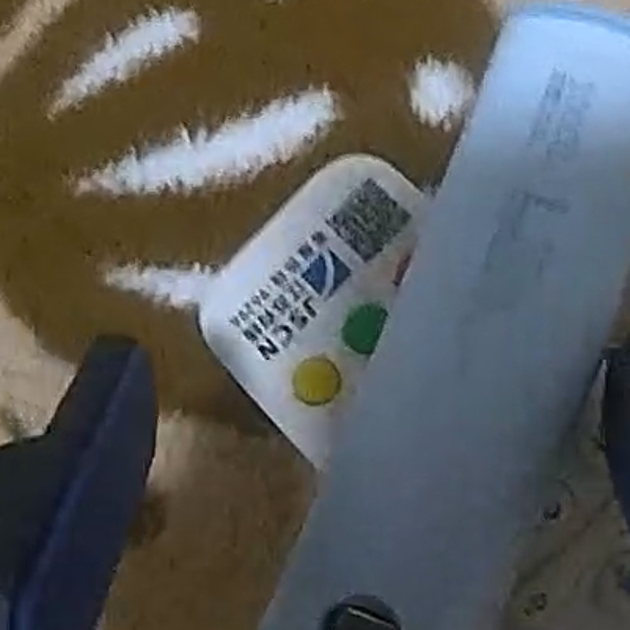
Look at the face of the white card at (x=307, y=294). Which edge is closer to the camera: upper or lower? the lower edge
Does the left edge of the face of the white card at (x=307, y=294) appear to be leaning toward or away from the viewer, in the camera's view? away from the viewer
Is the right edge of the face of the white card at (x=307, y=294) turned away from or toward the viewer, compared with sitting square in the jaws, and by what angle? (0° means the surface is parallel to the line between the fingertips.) 15° toward the viewer
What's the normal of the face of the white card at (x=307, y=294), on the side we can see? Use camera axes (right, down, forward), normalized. [-0.31, -0.20, -0.93]
